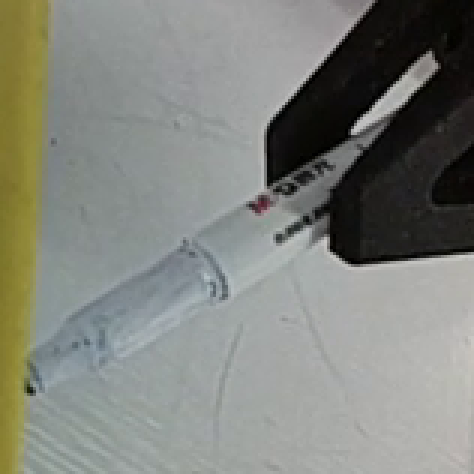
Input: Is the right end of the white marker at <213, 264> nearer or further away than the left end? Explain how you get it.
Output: Ends: right <395, 135>; left <28, 387>
Axis, left to right (right, down, forward): (0.76, -0.52, 0.39)
Result: further away
